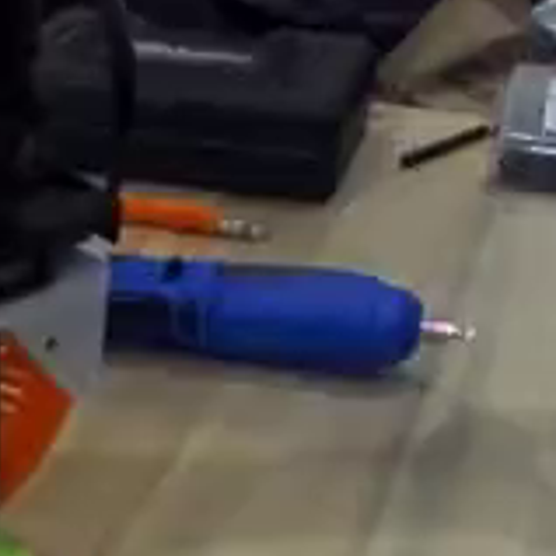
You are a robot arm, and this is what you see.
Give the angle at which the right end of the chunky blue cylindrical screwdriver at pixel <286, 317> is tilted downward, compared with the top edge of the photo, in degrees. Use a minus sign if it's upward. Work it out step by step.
Ends: right <469, 337>; left <109, 298>
Result: 6
